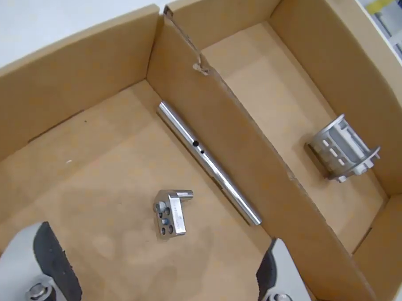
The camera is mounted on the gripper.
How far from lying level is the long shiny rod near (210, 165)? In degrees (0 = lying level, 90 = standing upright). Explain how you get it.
Ends: lower (258, 225); upper (159, 103)
Axis, upper to lower (right, down, forward): x=0.65, y=0.76, z=-0.08
Up: x=0.40, y=-0.43, z=-0.81
Result: 0°
